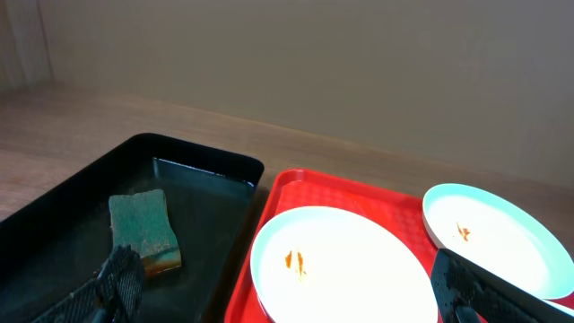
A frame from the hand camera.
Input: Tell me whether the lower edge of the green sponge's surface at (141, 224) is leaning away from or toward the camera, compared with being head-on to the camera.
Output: toward
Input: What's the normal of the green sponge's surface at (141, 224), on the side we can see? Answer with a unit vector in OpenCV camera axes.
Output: x=0.19, y=-0.83, z=-0.53
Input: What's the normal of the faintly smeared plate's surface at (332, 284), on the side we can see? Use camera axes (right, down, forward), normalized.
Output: x=0.20, y=-0.84, z=-0.51
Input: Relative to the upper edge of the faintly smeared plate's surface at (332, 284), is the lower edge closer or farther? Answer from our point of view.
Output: closer
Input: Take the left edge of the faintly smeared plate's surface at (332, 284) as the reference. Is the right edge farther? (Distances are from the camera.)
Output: yep
